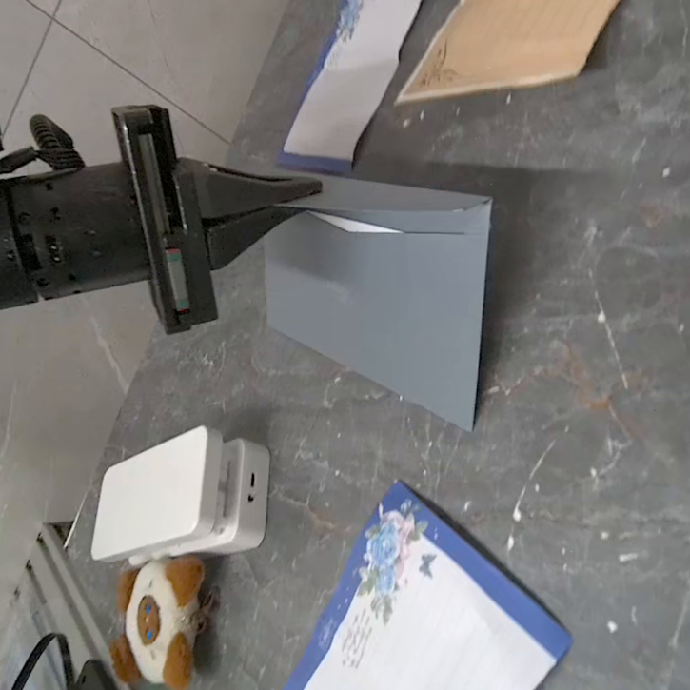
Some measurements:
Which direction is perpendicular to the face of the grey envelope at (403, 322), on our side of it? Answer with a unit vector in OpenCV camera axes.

[-0.80, 0.26, -0.55]

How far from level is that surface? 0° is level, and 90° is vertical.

35 degrees

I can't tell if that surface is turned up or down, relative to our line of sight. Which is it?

down

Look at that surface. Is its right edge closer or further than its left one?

closer

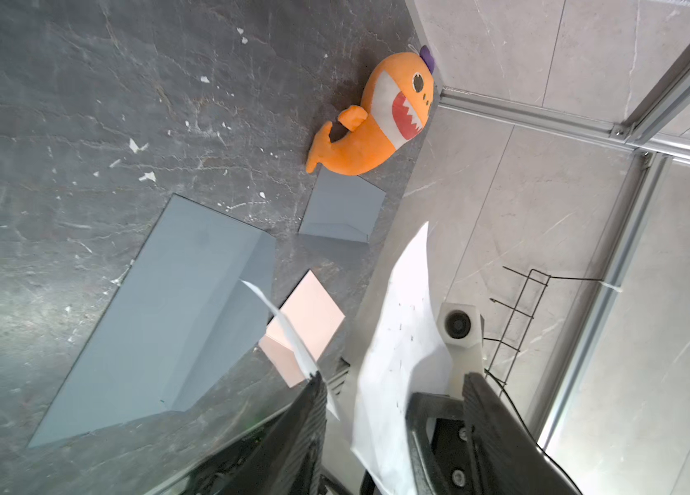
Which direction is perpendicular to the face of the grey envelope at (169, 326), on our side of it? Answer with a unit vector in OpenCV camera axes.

[0.77, 0.38, -0.51]

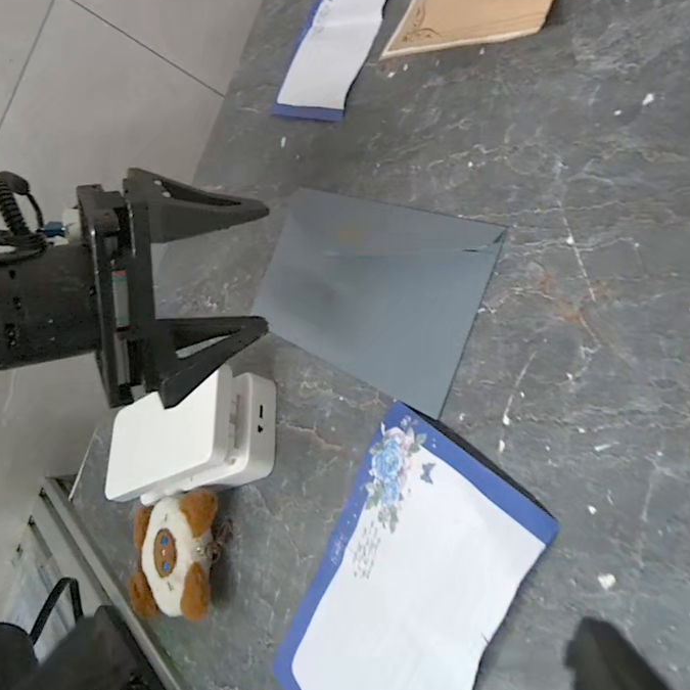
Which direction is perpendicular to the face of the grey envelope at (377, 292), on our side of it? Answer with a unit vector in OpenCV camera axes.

[-0.72, -0.26, -0.65]

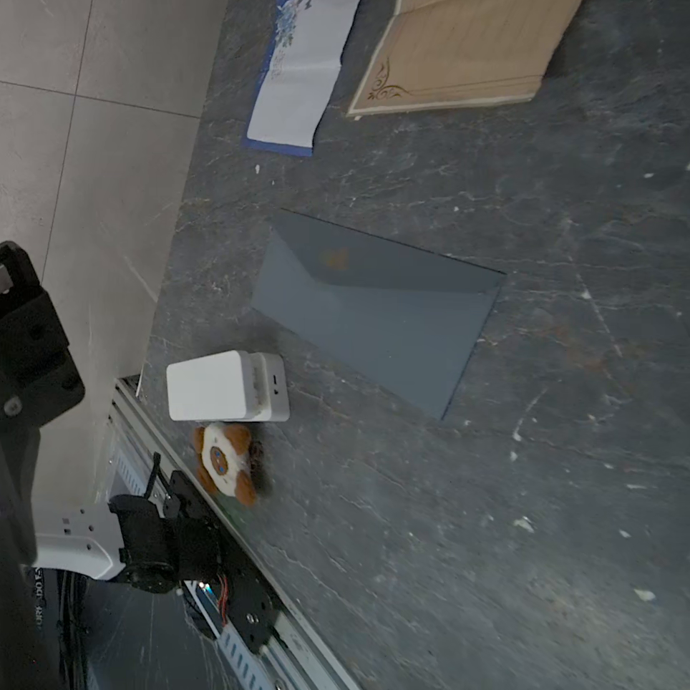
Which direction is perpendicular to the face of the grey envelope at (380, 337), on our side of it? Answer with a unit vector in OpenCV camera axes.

[-0.69, -0.01, -0.72]

